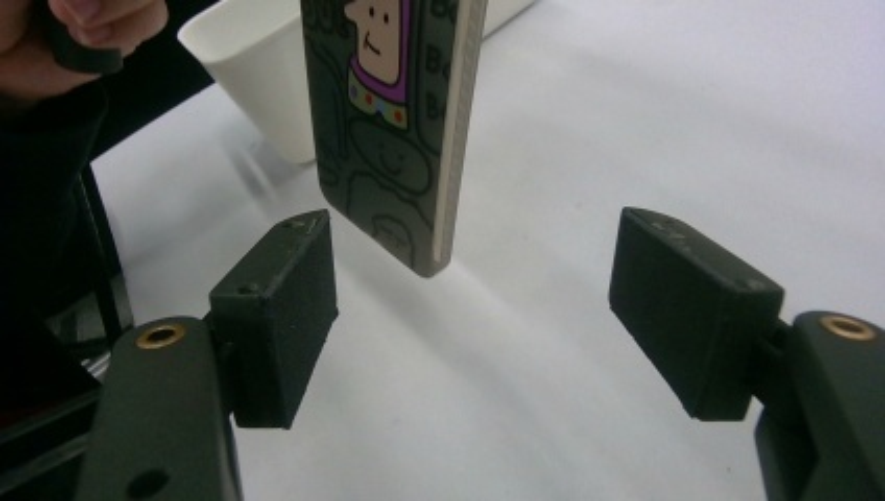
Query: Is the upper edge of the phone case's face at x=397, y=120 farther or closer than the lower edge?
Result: closer
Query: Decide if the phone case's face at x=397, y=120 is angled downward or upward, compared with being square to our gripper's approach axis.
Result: down
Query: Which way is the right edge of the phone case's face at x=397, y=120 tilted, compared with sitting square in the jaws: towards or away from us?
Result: towards
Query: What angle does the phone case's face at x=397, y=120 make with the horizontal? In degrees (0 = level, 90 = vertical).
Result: 65 degrees
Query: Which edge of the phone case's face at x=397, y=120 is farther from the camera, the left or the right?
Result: left
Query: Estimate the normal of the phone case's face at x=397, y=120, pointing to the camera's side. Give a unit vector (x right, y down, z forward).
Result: [-0.67, 0.41, -0.62]
